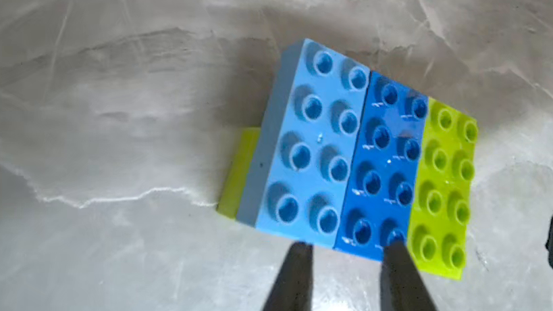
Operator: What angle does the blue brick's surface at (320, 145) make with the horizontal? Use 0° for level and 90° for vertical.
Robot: 2°
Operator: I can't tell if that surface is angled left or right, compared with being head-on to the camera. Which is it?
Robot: Right
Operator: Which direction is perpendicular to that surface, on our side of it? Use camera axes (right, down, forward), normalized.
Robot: (0.40, 0.02, -0.92)
